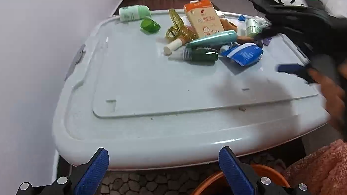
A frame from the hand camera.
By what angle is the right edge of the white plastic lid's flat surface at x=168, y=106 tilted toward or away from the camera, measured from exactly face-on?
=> 0°.
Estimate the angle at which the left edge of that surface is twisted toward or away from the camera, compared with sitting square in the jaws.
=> 2° away.
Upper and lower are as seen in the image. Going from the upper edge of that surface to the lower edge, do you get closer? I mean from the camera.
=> Yes.
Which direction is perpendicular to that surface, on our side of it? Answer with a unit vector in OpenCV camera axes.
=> [0.03, -0.62, -0.78]
